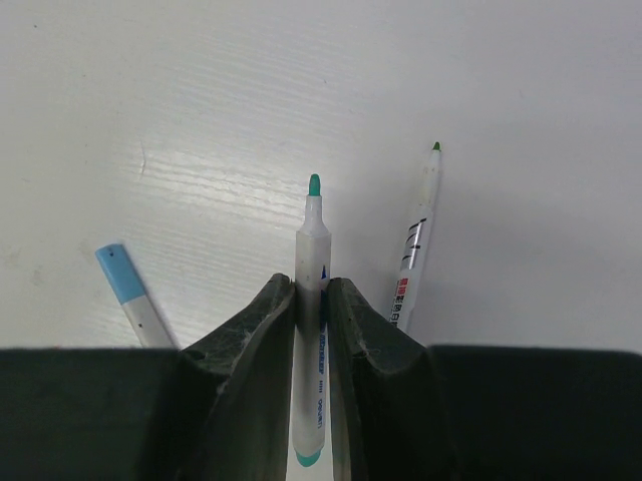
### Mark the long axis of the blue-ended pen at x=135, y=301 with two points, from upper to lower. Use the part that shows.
x=106, y=246 and x=163, y=356

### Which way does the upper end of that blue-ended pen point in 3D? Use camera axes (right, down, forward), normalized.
x=-0.44, y=-0.90, z=-0.06

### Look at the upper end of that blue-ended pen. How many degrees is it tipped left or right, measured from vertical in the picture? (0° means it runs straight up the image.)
27 degrees left

